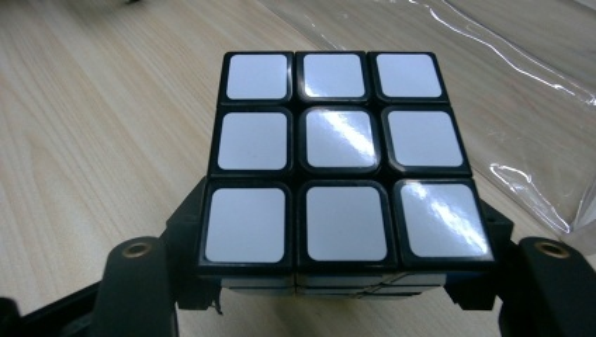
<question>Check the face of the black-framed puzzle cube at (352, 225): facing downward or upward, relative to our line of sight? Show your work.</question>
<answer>Normal (right, down, forward): [0.00, -0.48, -0.88]
Result: up</answer>
